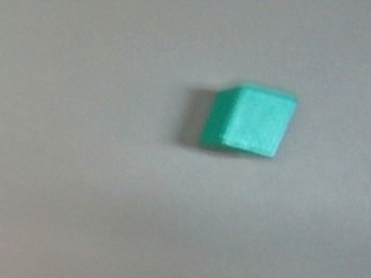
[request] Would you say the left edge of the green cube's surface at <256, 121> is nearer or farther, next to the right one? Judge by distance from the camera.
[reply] nearer
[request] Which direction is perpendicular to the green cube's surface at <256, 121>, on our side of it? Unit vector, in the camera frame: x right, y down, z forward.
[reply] (0.36, -0.02, -0.93)
